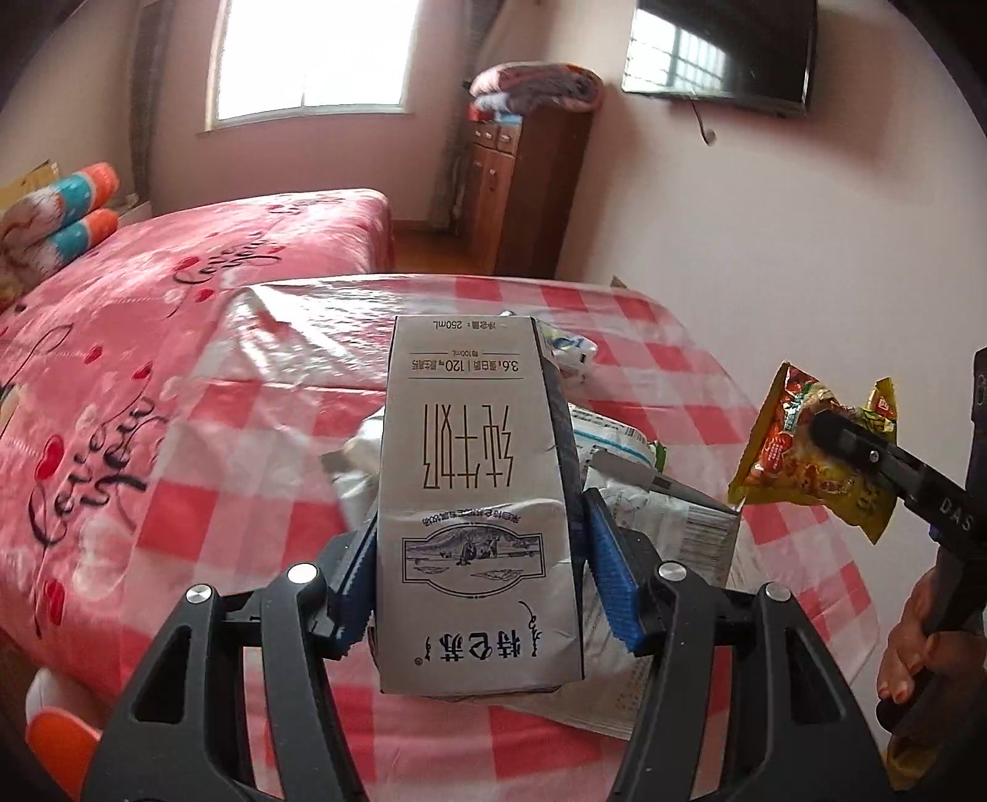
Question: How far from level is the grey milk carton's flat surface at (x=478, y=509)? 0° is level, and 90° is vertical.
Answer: 16°

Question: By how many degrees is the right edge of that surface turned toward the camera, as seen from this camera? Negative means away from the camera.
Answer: -2

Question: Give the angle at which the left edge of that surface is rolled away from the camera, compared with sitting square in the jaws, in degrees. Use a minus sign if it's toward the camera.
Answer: -2

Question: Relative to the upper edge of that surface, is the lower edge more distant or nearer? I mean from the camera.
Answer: nearer

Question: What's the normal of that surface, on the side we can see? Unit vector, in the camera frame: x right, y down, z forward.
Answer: [0.07, -0.54, -0.84]

